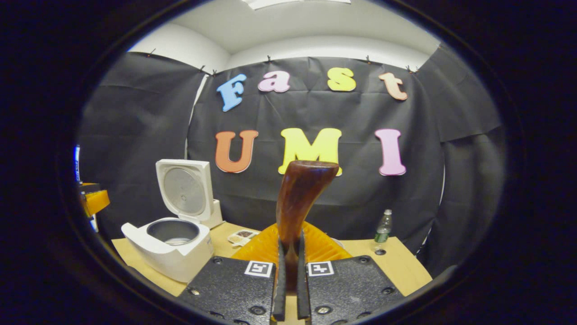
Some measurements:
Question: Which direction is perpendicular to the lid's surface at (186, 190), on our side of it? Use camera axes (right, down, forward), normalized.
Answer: (0.05, 0.08, -1.00)

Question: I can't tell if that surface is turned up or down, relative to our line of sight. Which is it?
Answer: Down.

